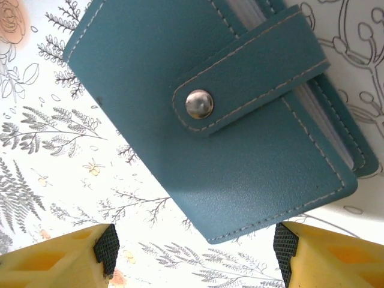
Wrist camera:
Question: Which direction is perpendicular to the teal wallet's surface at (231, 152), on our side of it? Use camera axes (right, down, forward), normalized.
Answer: (-0.37, 0.38, -0.85)

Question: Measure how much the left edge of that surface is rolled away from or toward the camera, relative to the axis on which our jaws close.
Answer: 22° away

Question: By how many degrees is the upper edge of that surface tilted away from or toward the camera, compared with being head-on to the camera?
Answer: 25° toward

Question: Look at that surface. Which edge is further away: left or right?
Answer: Left

